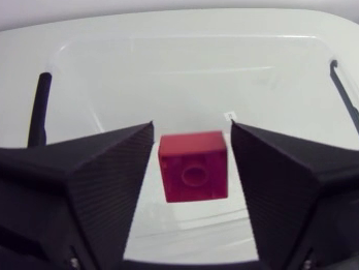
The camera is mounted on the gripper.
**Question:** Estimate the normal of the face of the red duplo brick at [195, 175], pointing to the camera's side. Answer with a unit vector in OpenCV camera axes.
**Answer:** (-0.03, 0.41, -0.91)

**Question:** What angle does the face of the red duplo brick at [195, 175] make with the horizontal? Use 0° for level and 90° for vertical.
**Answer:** 47°.

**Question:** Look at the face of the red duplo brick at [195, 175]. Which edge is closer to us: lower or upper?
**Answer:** Upper.

